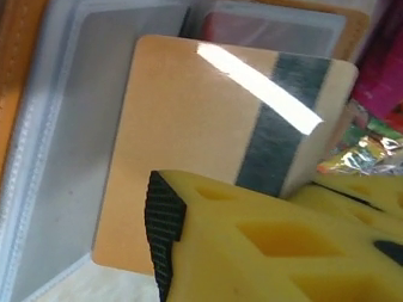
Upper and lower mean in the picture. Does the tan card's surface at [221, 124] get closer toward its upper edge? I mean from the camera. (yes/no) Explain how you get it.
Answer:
Normal (right, down, forward): x=0.09, y=0.51, z=-0.85
Result: Yes.
